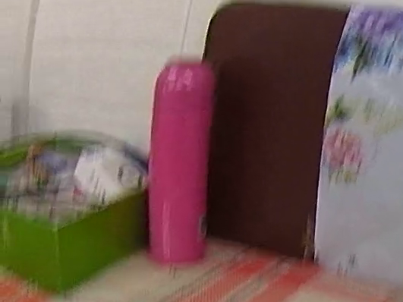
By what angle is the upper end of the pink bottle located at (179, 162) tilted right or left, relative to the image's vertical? right by 3 degrees
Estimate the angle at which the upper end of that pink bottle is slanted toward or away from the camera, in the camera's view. toward the camera by 10 degrees
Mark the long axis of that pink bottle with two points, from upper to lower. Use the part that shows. (189, 59) and (178, 265)
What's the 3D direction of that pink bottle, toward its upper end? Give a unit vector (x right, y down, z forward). (0.03, -0.99, -0.15)
